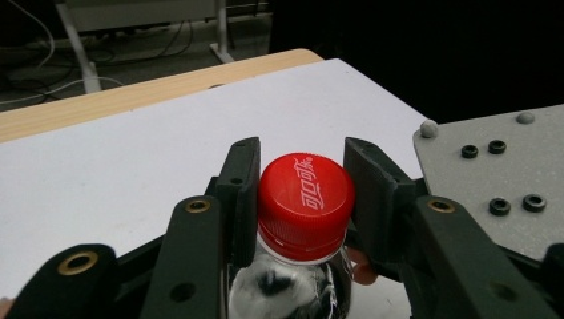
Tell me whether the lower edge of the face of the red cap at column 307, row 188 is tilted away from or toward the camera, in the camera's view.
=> toward
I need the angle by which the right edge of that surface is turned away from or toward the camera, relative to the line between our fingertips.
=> away by 5 degrees
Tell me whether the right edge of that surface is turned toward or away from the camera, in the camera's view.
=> away
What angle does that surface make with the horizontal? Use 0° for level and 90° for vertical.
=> 5 degrees
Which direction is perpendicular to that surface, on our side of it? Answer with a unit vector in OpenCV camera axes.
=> x=0.09, y=-0.74, z=-0.67
